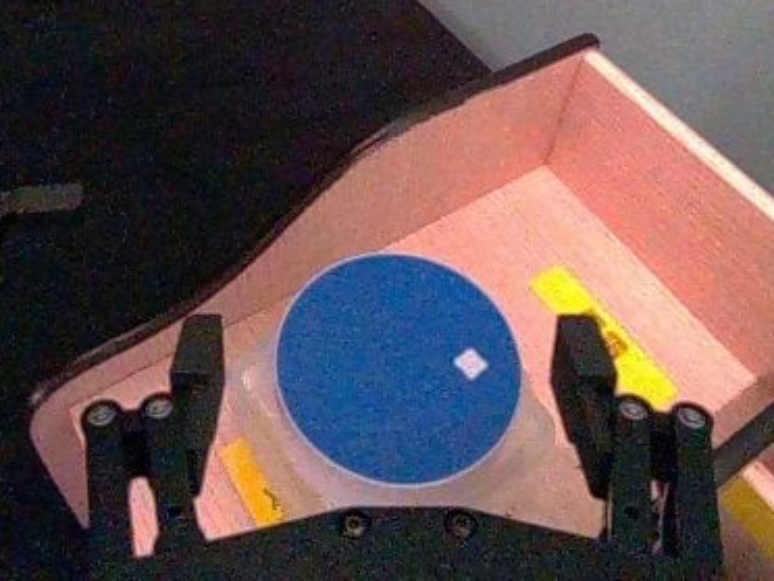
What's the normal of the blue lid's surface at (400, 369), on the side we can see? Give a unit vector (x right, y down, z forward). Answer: [0.03, -0.47, -0.88]
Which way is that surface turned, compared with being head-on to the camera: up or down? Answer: Up.
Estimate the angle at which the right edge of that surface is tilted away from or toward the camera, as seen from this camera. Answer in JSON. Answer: {"direction": "away", "degrees": 3}
